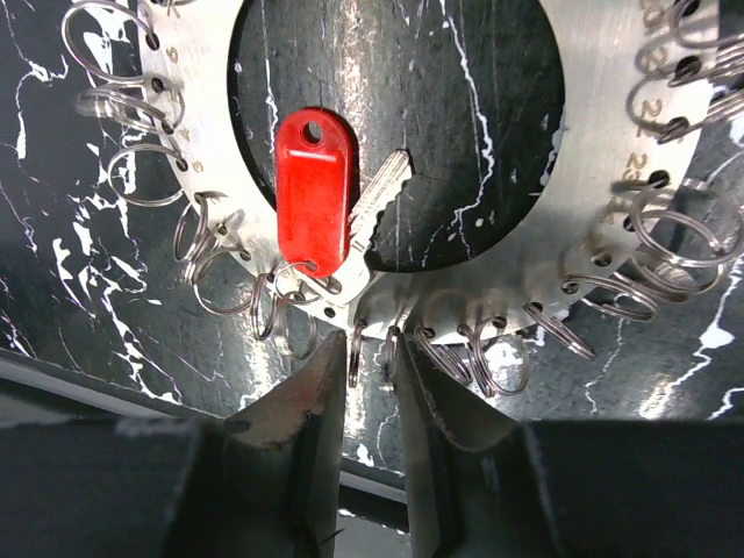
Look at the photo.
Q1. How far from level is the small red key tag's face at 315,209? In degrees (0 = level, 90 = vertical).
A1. 4°

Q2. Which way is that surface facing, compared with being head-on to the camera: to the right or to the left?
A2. left

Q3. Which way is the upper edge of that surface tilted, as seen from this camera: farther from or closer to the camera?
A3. closer

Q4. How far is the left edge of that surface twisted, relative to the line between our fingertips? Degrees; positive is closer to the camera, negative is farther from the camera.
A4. -17

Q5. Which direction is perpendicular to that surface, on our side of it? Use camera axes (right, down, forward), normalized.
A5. (-0.30, 0.47, -0.83)

